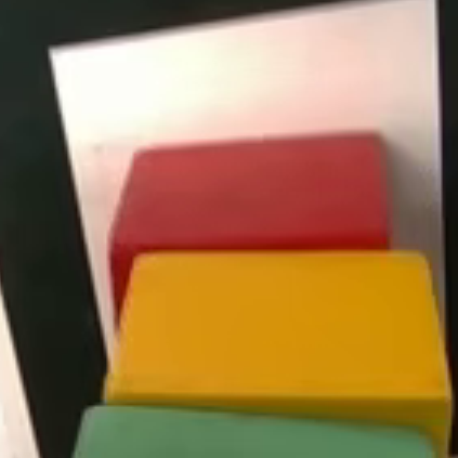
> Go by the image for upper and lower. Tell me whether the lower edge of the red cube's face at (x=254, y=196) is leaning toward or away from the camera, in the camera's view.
Toward
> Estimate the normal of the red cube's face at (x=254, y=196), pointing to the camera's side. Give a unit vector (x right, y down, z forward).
(-0.06, -0.91, -0.41)
